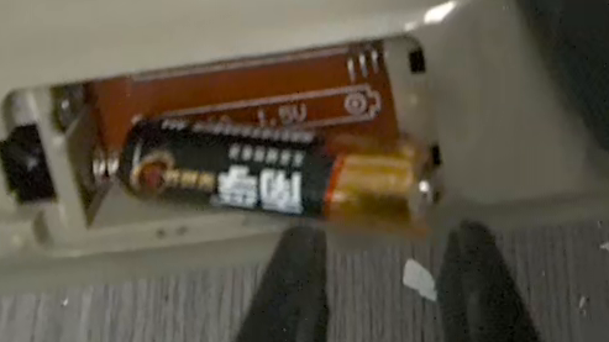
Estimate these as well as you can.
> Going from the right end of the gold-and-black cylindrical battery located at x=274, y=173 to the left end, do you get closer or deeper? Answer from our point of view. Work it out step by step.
Ends: left x=109, y=152; right x=434, y=194
Axis, right to left (right, down, forward): [-0.96, -0.13, 0.25]
Result: deeper
